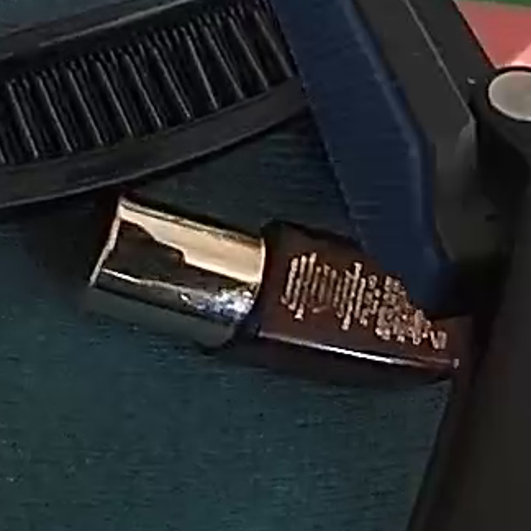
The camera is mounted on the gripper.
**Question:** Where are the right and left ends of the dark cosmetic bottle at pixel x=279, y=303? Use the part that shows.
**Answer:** x=460, y=353 and x=100, y=239

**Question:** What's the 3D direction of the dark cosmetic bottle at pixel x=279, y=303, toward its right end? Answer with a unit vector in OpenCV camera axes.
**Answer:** x=0.89, y=0.35, z=0.30

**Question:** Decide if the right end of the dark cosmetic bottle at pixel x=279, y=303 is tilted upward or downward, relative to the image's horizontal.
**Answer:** down

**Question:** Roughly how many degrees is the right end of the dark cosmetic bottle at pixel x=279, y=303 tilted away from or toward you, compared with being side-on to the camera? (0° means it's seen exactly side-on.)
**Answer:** away by 20 degrees

